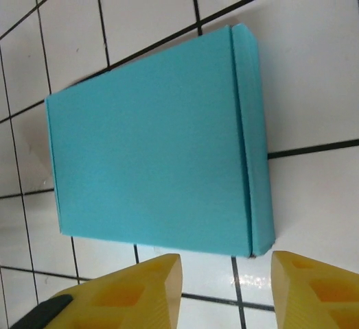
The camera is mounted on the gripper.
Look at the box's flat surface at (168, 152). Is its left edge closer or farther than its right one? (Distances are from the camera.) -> farther
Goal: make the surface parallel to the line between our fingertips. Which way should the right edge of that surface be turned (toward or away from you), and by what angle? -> turn it away from me by 29 degrees
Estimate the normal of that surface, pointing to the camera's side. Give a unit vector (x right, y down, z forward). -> [-0.62, 0.05, -0.78]
